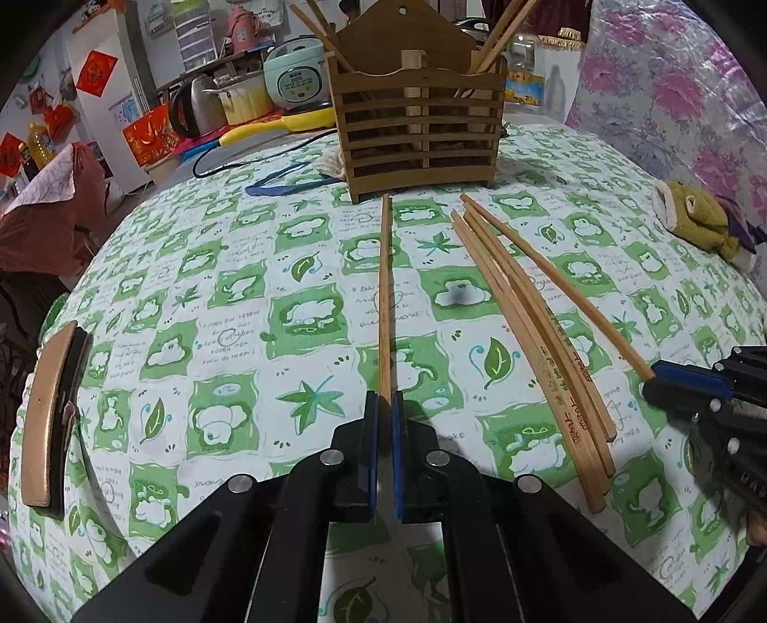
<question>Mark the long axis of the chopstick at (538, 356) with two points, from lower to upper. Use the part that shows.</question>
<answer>(600, 510) and (449, 213)</answer>
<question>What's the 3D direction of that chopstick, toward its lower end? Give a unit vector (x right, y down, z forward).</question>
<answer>x=0.18, y=0.73, z=-0.66</answer>
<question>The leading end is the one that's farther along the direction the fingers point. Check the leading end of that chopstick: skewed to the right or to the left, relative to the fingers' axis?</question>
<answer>left</answer>
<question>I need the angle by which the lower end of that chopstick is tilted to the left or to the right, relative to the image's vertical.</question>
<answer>right by 27°</answer>
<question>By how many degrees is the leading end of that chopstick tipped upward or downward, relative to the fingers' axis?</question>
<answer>up by 35°</answer>
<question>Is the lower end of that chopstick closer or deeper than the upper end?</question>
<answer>closer</answer>
